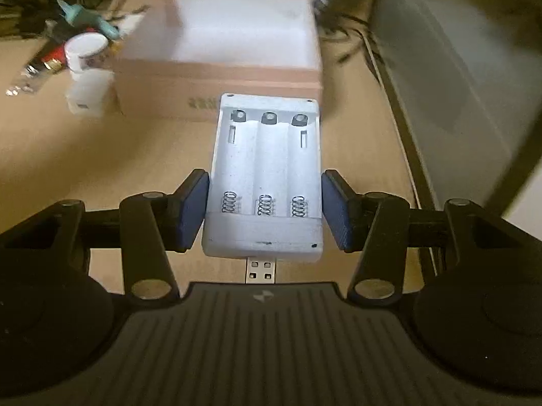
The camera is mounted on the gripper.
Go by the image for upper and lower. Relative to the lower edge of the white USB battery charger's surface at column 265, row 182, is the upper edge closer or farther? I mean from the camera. farther
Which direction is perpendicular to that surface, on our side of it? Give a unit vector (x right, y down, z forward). x=0.02, y=-0.27, z=-0.96
